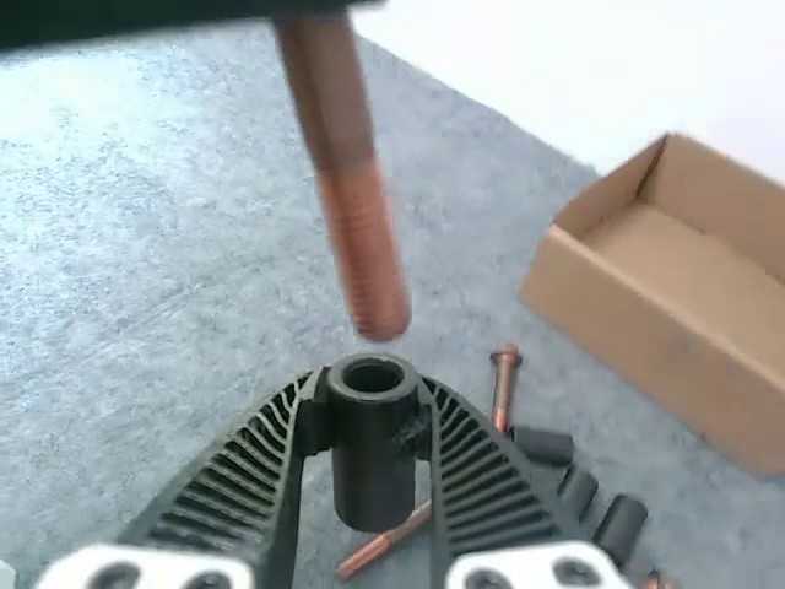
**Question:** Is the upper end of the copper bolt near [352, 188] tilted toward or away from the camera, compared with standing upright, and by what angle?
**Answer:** 17° away.

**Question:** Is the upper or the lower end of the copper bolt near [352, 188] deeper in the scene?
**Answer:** Lower.

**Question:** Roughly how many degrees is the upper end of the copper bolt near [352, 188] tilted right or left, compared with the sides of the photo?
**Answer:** 12° left.

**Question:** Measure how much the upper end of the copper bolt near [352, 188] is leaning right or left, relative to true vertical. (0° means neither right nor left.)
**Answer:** 15° left.

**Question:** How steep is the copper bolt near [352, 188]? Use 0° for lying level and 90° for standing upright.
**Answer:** 68°.

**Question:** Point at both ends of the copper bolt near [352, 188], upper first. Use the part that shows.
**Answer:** [316, 14] and [383, 341]

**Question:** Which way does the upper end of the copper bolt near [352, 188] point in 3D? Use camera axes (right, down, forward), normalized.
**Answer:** x=-0.15, y=-0.83, z=-0.54

